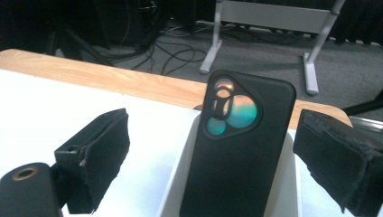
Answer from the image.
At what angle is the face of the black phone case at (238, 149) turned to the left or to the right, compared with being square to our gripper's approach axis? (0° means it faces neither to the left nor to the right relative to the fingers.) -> 16 deg to the left
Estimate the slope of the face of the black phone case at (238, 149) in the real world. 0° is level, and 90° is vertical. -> 50 deg
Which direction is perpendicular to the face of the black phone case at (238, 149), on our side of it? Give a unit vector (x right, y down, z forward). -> x=-0.27, y=0.07, z=-0.96
